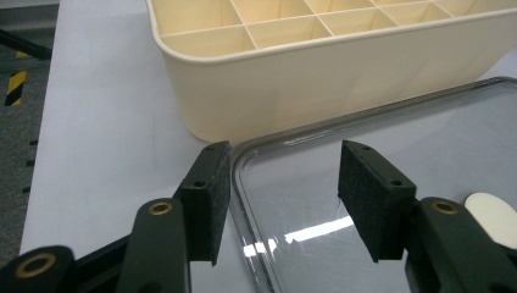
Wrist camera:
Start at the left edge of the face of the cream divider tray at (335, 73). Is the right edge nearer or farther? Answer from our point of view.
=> farther
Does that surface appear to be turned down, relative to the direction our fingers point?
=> yes
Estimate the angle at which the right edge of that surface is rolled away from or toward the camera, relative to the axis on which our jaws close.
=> away by 20 degrees
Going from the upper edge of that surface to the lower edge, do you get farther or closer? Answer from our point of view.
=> farther
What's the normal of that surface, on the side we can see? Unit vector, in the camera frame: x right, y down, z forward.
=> (0.34, 0.81, -0.49)
